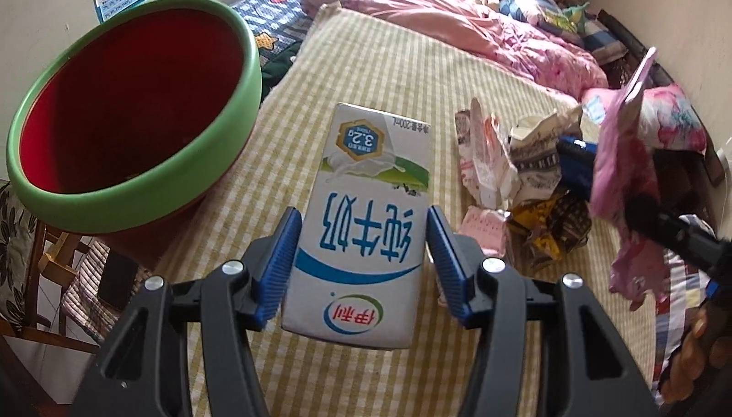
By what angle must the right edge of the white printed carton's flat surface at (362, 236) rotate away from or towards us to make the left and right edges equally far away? turn it 4 degrees towards us
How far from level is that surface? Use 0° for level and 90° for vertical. 12 degrees
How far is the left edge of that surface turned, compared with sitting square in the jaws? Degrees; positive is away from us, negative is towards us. -4
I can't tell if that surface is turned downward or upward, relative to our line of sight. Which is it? up
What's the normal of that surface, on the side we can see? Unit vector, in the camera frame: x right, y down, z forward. (0.09, -0.30, -0.95)
